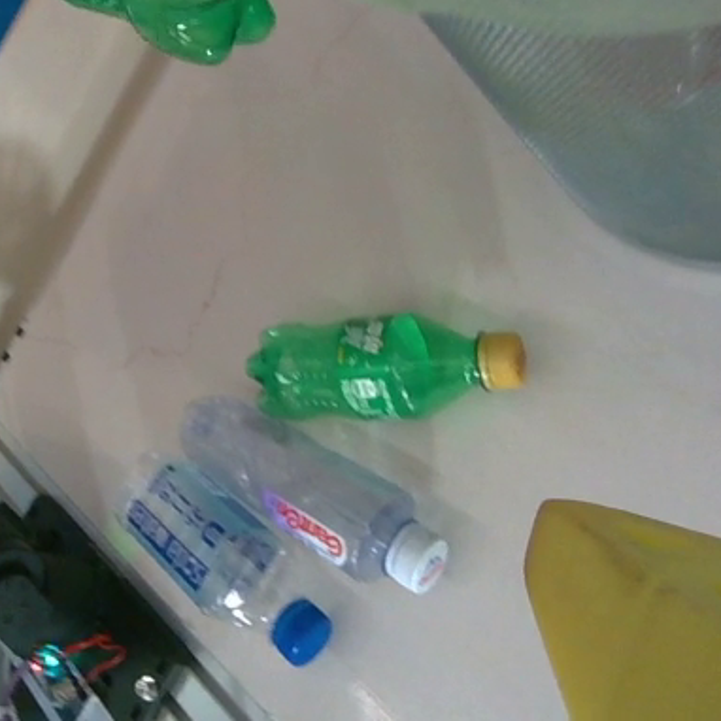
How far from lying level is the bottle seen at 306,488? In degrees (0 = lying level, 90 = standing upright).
1°
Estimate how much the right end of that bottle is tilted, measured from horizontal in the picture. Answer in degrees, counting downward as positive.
32
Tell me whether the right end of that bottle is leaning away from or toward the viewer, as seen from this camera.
toward
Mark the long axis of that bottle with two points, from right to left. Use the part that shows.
441,571 and 184,413
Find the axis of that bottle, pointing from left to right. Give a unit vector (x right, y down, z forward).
(0.79, 0.34, -0.51)
